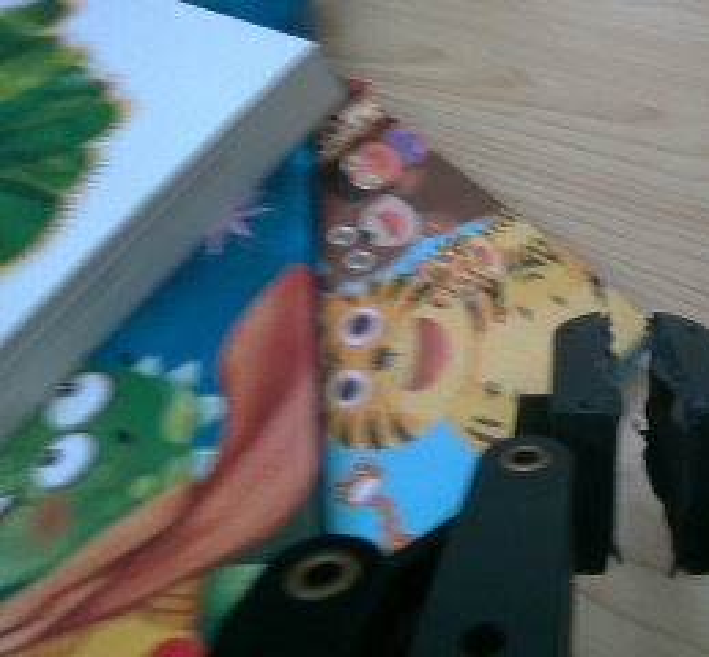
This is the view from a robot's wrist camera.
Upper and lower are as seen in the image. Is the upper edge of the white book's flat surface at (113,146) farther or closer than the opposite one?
farther
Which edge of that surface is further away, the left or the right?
left
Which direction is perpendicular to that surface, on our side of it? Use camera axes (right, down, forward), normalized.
x=-0.41, y=-0.48, z=-0.77
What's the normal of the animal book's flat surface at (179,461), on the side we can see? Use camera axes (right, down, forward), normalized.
x=-0.41, y=-0.49, z=-0.77
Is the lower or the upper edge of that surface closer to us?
lower
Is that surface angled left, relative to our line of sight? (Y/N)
Y
